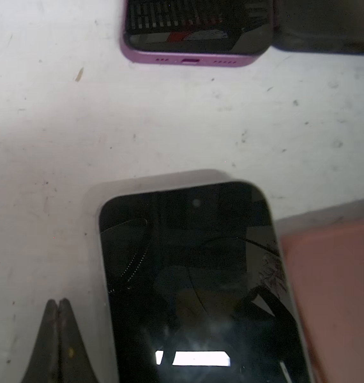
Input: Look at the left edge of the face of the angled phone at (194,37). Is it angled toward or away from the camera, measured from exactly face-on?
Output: Toward
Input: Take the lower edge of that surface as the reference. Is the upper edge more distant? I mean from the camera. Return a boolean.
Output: True
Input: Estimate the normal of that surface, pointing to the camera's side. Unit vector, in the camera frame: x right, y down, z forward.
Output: (0.42, -0.13, -0.90)
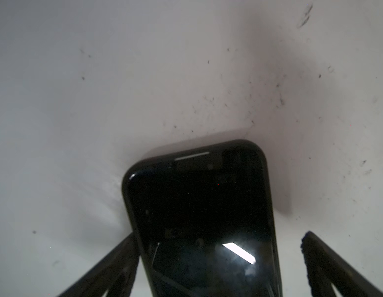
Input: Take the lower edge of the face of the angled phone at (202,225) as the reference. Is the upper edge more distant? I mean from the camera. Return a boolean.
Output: False
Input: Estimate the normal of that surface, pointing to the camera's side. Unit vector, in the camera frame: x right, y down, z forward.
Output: (-0.02, 0.21, -0.98)
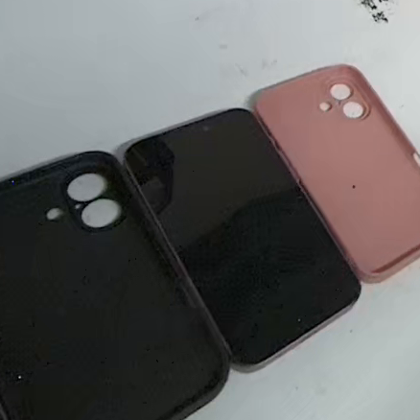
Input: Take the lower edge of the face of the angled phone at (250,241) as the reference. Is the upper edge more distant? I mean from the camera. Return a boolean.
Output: True
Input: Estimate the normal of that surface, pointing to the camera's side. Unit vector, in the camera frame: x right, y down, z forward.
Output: (0.07, -0.51, -0.86)
